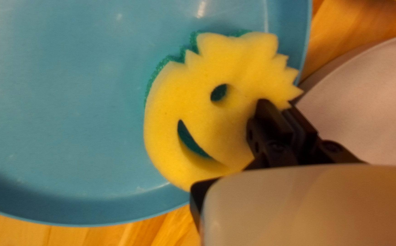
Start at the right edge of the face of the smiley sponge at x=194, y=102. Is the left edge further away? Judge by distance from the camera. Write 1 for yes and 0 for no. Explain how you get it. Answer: Normal (right, down, forward): x=0.15, y=0.39, z=-0.91
Result: 0
